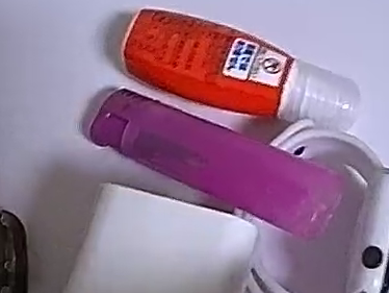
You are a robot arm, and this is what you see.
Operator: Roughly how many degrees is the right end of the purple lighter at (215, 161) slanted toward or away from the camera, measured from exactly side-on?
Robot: toward the camera by 31°
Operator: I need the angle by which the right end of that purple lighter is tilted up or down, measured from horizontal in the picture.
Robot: down by 24°
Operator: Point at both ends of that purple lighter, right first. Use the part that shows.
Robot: (334, 215) and (96, 107)
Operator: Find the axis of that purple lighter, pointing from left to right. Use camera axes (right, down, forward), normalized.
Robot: (0.78, 0.34, -0.53)
